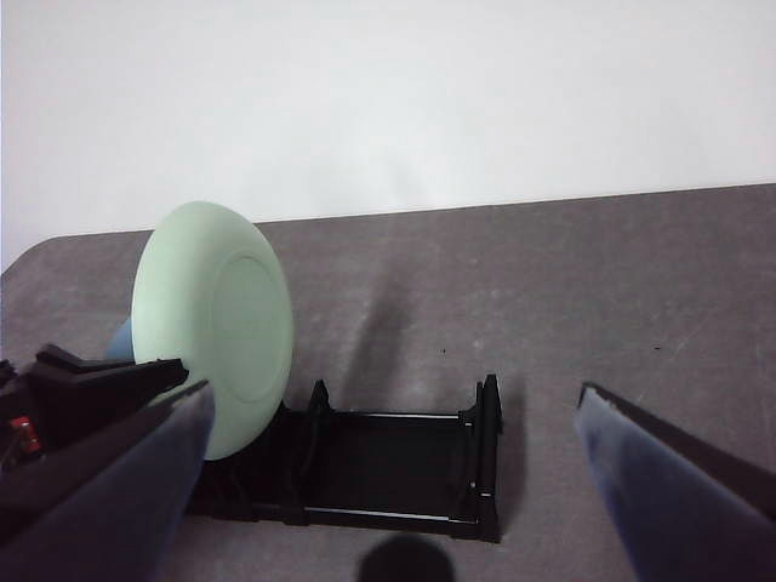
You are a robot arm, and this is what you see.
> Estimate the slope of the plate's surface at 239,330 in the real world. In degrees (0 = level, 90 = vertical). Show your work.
Normal (right, down, forward): (0.95, -0.03, -0.30)
Up: (-0.19, -0.73, -0.66)
Result: 88°
